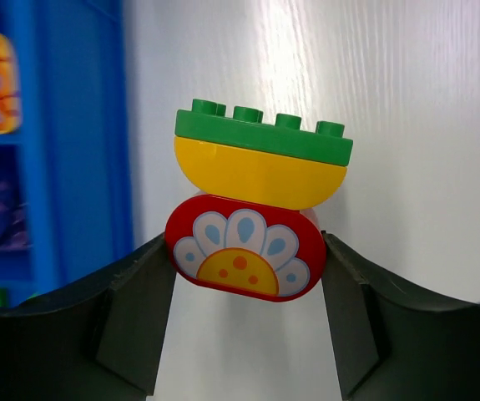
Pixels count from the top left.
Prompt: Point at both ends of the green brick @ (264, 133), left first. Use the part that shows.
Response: (176, 116) and (351, 150)

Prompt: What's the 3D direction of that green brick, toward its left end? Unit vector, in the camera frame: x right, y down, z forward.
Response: [-0.97, -0.20, 0.12]

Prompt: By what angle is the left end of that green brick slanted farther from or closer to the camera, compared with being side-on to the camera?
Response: Farther from the camera by 5 deg

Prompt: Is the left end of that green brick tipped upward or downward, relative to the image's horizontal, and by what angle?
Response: Upward by 11 deg

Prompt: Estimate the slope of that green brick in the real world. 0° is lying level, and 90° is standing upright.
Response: 4 deg

